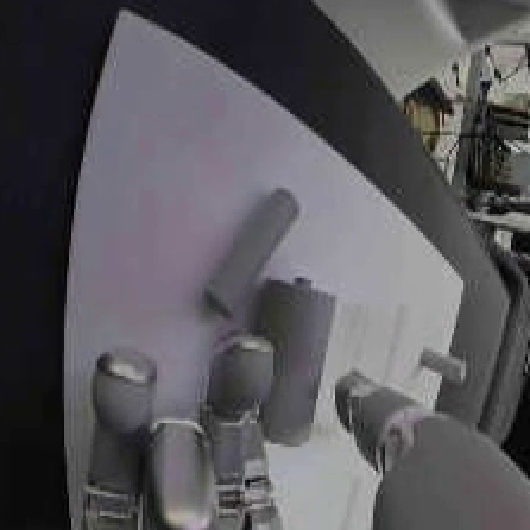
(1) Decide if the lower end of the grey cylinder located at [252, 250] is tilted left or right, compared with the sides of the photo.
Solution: Left
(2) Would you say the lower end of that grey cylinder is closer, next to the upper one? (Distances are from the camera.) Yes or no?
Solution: Yes
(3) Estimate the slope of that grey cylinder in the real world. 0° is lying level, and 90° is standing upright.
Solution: 4 deg
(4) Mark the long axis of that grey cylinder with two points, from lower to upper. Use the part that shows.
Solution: [216, 308] and [290, 192]
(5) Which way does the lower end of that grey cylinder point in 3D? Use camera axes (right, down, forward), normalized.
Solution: x=-0.55, y=0.73, z=-0.41
